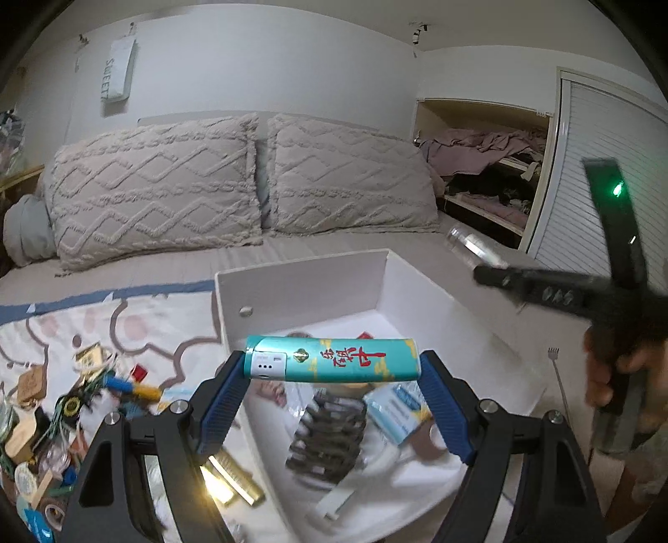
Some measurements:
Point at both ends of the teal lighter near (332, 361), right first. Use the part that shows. (420, 359) and (244, 358)
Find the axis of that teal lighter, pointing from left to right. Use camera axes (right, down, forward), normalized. [1.00, 0.02, 0.04]
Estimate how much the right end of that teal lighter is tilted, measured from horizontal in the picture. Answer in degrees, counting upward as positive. 0
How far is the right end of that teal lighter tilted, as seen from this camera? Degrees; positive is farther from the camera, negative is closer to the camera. 2
